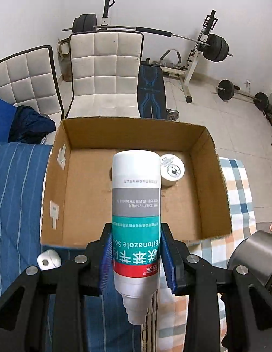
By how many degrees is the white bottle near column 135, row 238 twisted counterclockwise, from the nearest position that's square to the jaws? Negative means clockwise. 1
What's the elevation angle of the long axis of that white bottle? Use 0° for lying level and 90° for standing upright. 19°.
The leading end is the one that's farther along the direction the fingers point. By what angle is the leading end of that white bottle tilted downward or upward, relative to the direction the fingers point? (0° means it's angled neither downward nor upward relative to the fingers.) Upward by 73°.
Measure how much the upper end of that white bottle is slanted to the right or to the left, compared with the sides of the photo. To the left by 1°.
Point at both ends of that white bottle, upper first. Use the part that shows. column 134, row 150 and column 137, row 324
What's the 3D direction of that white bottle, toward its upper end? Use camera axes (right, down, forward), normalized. (-0.02, -1.00, 0.07)
